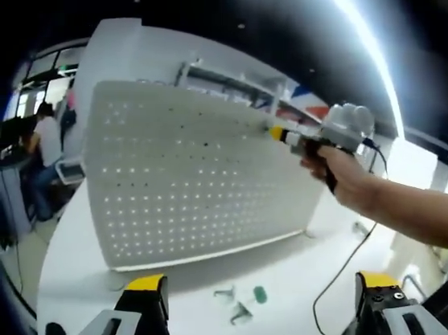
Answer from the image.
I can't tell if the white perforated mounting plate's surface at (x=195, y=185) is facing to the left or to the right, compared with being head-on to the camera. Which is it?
To the right
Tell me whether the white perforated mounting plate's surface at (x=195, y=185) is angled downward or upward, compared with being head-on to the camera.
Downward
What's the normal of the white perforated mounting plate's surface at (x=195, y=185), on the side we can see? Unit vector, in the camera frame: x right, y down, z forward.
x=0.45, y=0.30, z=-0.84
